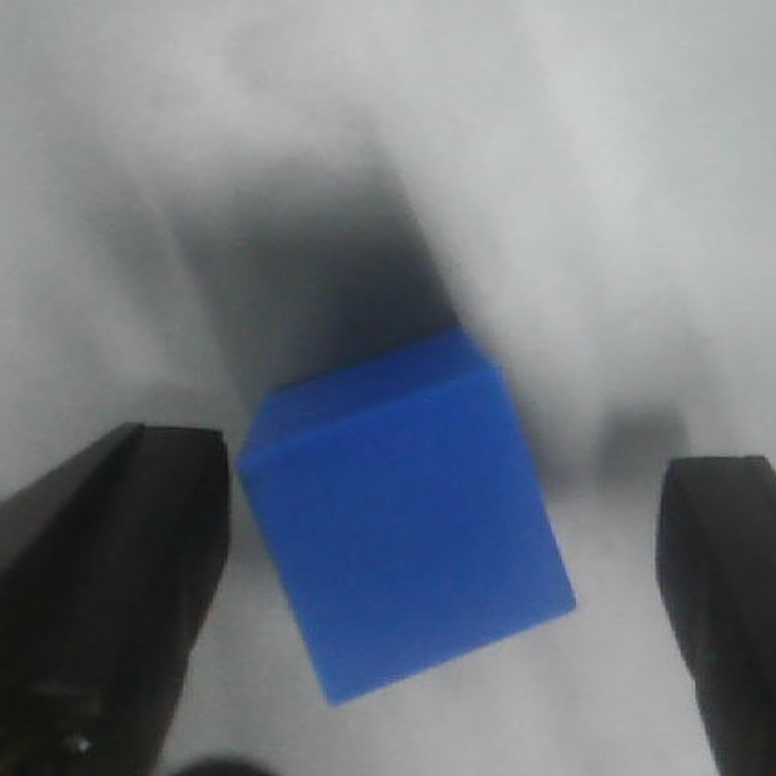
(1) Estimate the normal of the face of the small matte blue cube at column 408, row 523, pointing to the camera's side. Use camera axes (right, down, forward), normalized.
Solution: (0.07, 0.18, -0.98)
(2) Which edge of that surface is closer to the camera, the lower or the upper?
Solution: upper
